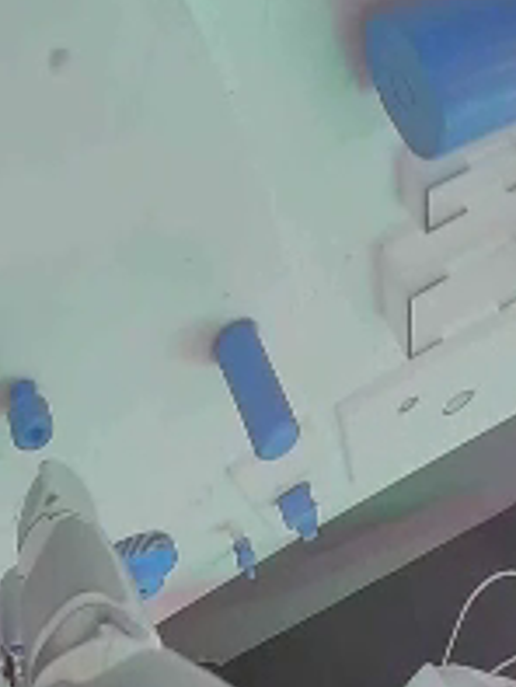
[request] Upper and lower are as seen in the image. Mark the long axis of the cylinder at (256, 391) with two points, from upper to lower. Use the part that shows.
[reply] (228, 328) and (283, 454)
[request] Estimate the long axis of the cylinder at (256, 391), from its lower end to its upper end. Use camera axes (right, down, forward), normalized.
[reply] [-0.42, -0.73, 0.53]
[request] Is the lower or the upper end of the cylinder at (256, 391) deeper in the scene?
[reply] Upper
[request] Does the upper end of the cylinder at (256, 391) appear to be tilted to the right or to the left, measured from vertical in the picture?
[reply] Left
